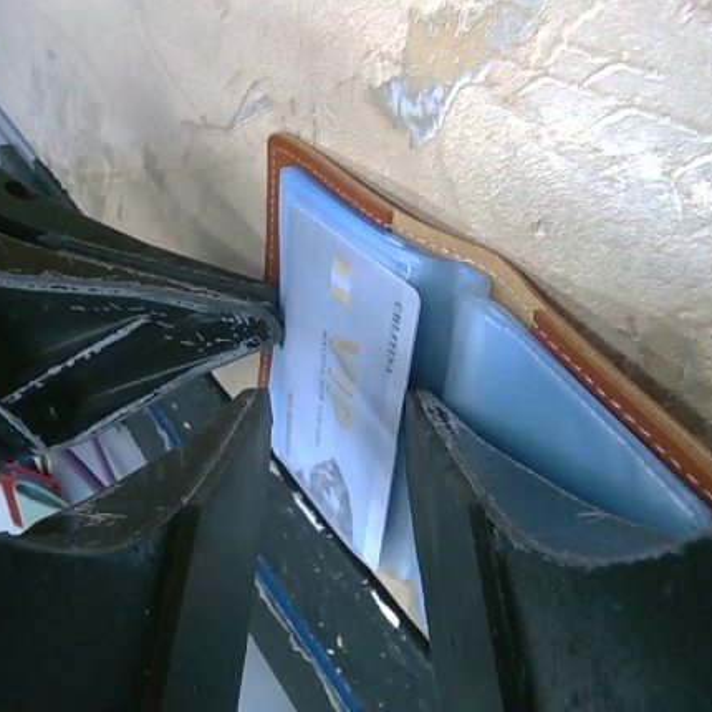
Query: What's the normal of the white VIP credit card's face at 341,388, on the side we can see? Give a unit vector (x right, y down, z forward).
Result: x=-0.82, y=0.25, z=-0.51
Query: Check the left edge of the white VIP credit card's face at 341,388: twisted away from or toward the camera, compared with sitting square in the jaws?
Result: Away
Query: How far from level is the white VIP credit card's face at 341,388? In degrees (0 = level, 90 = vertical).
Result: 3 degrees
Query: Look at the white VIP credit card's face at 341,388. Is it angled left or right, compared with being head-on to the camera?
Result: Left
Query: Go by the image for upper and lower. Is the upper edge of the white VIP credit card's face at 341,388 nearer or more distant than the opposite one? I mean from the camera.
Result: Nearer
